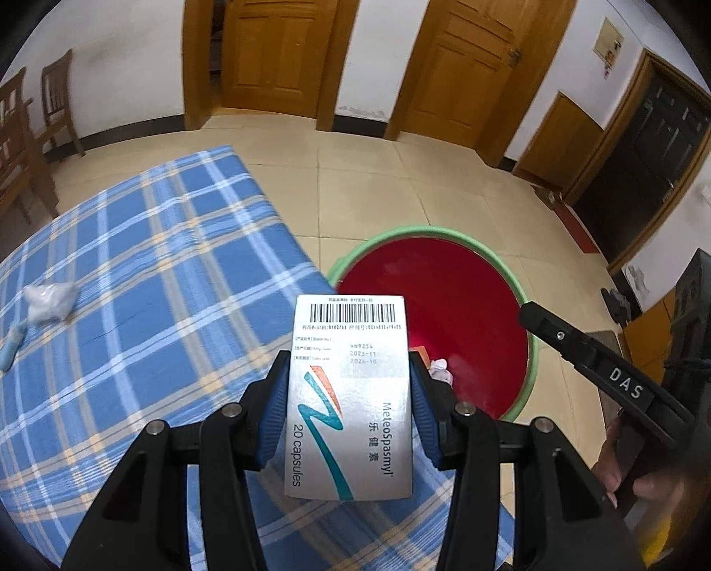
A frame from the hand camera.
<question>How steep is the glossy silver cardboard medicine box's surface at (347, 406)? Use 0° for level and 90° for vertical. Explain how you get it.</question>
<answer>Normal (right, down, forward): (0.08, -0.50, -0.86)
Up: (0.19, -0.56, -0.81)
Result: 8 deg.</answer>
